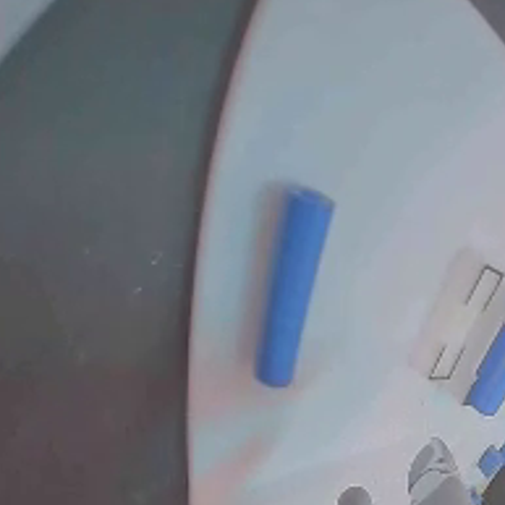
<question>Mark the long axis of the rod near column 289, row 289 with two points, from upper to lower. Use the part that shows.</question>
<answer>column 312, row 191 and column 273, row 387</answer>
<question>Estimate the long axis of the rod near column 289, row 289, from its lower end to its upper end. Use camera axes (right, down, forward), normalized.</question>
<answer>x=0.15, y=-0.94, z=-0.29</answer>
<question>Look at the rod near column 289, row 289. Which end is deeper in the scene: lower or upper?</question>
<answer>Lower</answer>
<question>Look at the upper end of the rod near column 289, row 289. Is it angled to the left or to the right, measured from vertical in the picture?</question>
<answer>Right</answer>
